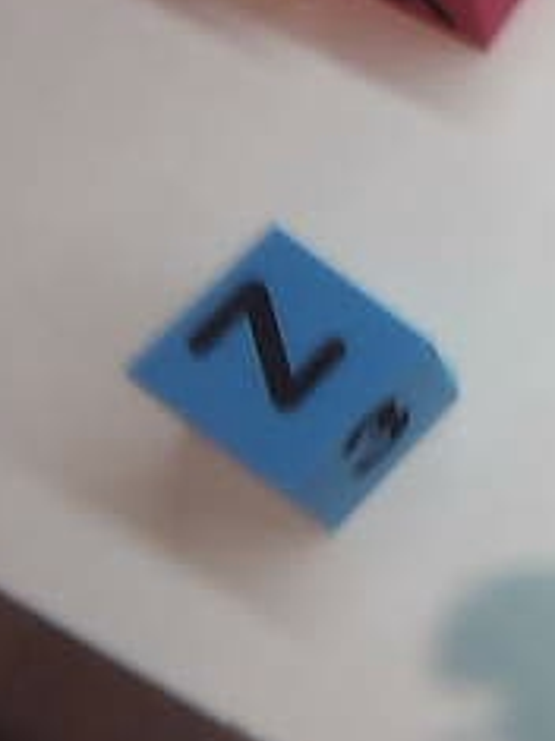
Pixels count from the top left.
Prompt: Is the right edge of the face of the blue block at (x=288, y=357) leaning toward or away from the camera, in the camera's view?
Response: Toward the camera.

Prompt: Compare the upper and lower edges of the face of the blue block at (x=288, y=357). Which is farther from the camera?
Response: The upper edge.

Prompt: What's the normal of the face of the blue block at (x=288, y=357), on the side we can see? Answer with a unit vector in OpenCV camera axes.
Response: x=-0.21, y=-0.33, z=-0.92

